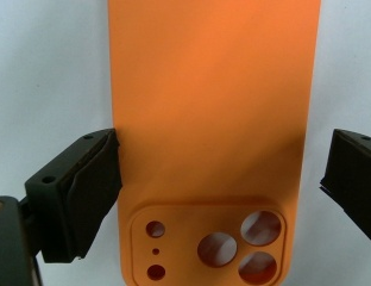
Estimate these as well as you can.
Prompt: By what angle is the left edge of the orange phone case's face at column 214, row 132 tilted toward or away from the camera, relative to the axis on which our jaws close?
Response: Toward by 3°.

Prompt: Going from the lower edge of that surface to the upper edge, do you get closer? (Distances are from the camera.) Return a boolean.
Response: True

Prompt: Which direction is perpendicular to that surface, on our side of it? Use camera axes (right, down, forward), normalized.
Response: [-0.03, 0.19, -0.98]

